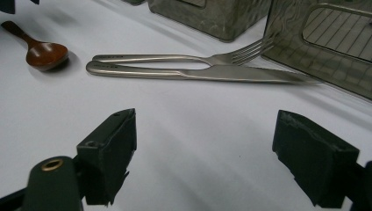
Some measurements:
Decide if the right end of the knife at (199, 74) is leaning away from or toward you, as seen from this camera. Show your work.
Ends: right (320, 77); left (86, 71)
Axis, left to right (right, down, forward): (0.98, 0.05, -0.17)
Result: toward me

